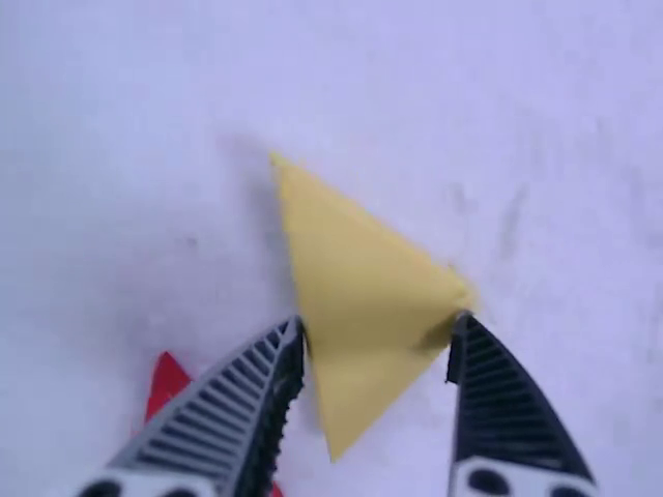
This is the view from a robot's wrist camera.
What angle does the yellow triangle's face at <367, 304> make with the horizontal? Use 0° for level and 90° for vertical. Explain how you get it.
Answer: Normal (right, down, forward): x=-0.01, y=0.32, z=-0.95
Up: x=-0.02, y=0.40, z=-0.91
Result: 5 degrees
